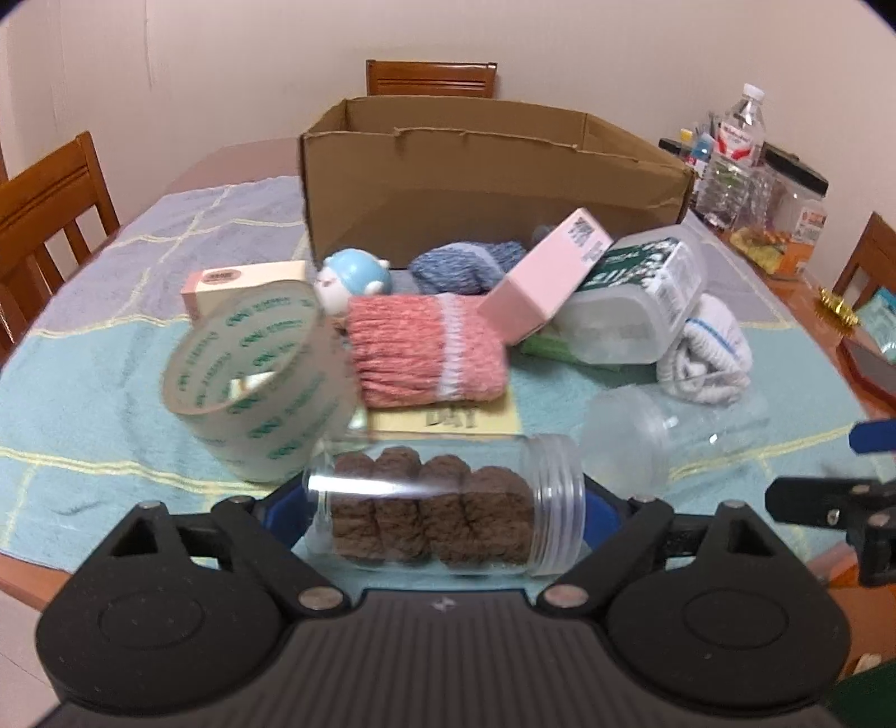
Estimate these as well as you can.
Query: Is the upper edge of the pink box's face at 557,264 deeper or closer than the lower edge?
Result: deeper
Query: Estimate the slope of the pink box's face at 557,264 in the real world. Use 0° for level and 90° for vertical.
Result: 32 degrees
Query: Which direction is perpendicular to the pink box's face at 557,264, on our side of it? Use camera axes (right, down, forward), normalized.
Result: (0.32, -0.29, -0.90)
